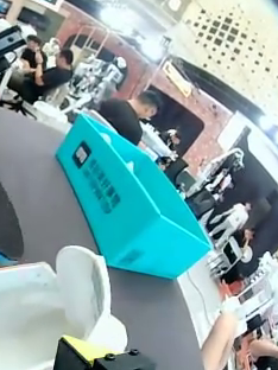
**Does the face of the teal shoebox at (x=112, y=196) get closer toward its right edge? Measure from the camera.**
Yes.

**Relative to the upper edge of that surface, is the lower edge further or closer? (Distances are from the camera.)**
Closer.

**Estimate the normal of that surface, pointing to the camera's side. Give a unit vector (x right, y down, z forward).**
x=-0.56, y=-0.32, z=-0.76

